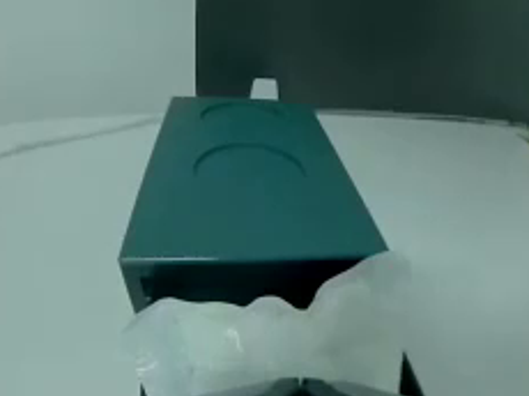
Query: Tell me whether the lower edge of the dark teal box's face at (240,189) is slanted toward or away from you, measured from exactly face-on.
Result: Toward
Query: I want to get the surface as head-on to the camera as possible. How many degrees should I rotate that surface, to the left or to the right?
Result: Turn it left by 3°
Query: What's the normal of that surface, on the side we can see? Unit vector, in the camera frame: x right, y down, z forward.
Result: [0.07, -0.81, -0.58]
